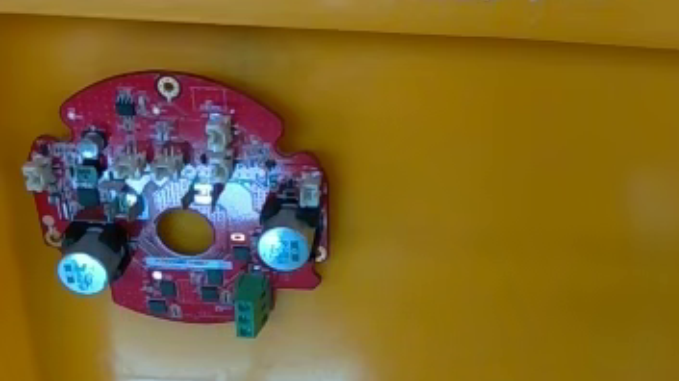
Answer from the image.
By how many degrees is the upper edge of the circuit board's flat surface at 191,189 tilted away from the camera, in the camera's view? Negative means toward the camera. -29
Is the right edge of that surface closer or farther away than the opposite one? closer
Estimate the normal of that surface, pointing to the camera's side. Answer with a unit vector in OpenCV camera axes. x=-0.12, y=0.47, z=-0.87
